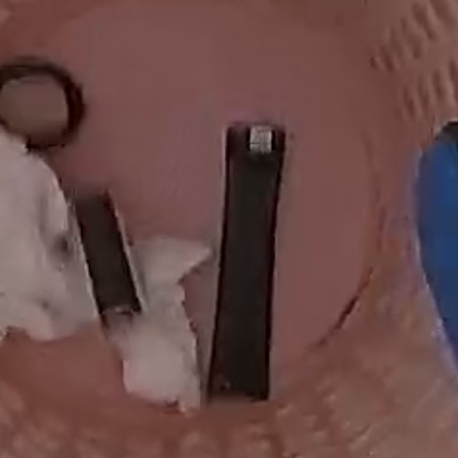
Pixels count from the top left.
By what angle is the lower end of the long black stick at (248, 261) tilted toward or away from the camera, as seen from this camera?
5 deg away
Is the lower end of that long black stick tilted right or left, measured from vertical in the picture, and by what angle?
4 deg left
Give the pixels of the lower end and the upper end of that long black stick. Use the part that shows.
(236, 401) and (258, 121)
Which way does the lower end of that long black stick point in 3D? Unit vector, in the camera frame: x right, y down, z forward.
(-0.07, 1.00, 0.06)
